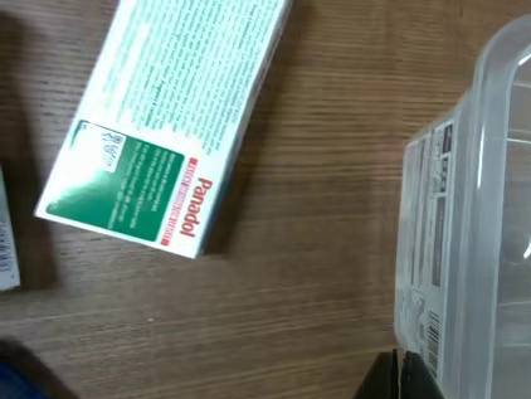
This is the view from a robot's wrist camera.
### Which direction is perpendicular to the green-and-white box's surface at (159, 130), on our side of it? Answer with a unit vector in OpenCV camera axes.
x=0.03, y=-0.02, z=-1.00

